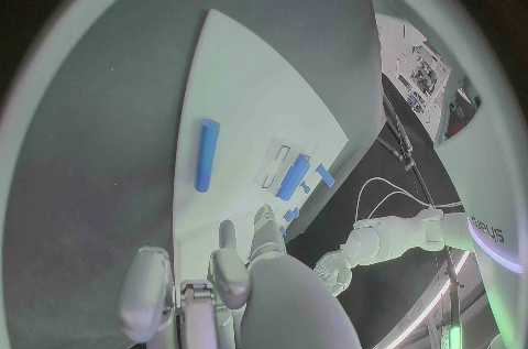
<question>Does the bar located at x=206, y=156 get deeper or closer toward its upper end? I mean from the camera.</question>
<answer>closer</answer>
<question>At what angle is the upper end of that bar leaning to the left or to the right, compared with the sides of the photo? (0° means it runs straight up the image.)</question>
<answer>9° right</answer>
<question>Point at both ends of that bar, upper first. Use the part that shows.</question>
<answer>x=212, y=120 and x=201, y=192</answer>
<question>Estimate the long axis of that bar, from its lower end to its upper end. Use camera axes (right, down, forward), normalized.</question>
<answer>[0.40, -0.80, -0.46]</answer>
